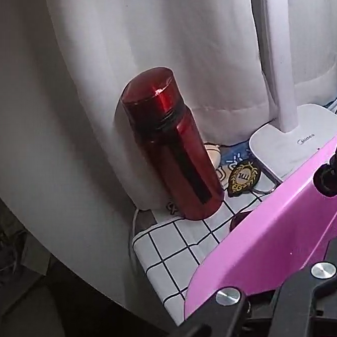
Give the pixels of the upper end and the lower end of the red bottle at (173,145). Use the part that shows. (143,72) and (211,215)
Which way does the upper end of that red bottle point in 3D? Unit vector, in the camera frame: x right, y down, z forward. (-0.43, -0.72, -0.55)
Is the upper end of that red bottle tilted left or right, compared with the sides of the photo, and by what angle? left by 25°
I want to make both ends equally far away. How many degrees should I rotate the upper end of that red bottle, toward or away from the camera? turn it away from the camera by 32°
